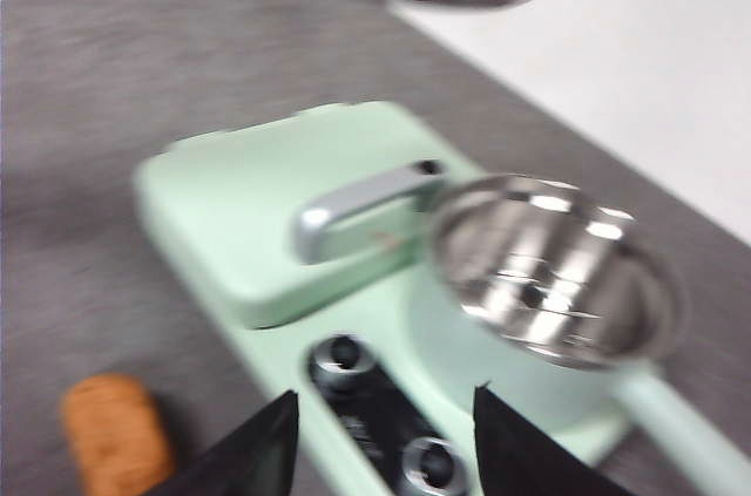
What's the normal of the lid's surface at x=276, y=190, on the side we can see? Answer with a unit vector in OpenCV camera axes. x=0.16, y=-0.70, z=-0.70
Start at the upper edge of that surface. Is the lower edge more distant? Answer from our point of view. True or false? False.
